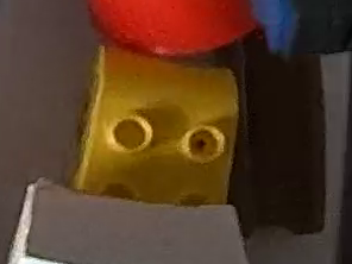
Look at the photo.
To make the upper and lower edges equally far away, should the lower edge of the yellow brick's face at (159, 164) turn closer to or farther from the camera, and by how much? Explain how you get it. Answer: Normal (right, down, forward): (0.13, -0.09, -0.99)
Result: turn it farther from the camera by 3°
